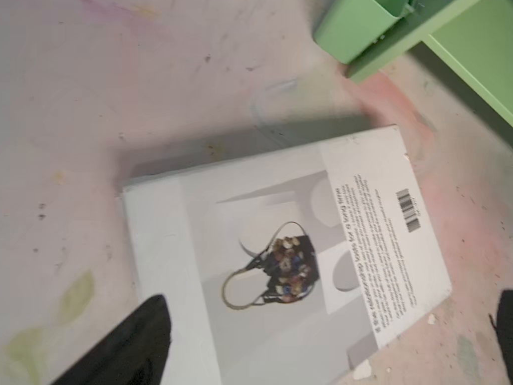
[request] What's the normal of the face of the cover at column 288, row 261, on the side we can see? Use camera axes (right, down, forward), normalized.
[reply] (0.33, -0.15, -0.93)
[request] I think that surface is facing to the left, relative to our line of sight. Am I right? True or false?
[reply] false
